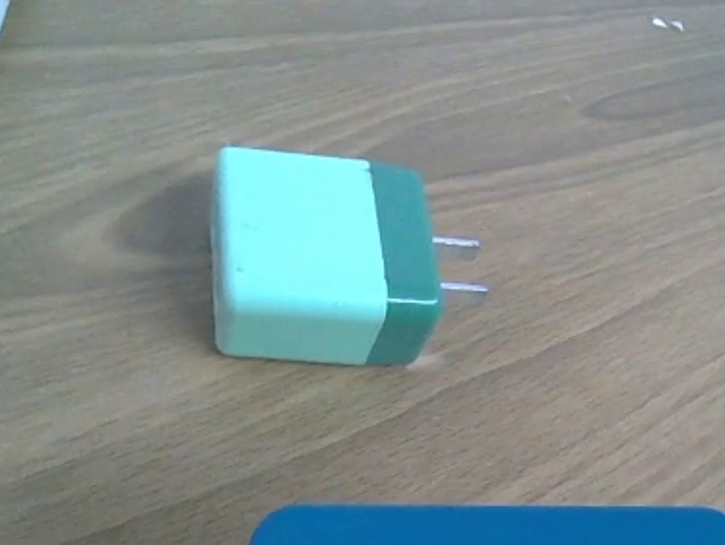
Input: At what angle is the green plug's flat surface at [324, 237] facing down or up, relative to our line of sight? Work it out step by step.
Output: Normal (right, down, forward): (0.20, -0.57, -0.79)
Result: up by 38°
